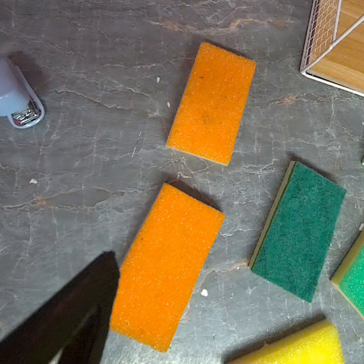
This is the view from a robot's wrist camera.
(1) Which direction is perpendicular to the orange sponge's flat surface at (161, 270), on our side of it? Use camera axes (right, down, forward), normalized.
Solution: [0.07, -0.02, -1.00]
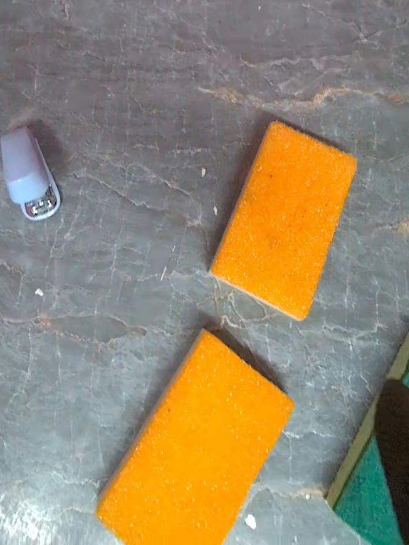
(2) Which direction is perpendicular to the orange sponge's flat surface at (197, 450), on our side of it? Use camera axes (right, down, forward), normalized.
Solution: [0.13, -0.08, -0.99]
